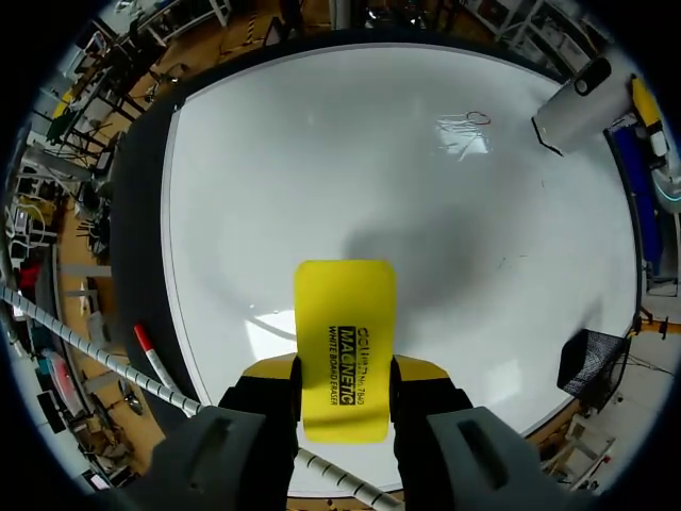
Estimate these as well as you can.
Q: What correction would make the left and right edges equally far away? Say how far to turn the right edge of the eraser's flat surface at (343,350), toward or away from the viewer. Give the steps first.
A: Normal (right, down, forward): (-0.06, -0.09, -0.99)
Result: turn it 3 deg away from the viewer
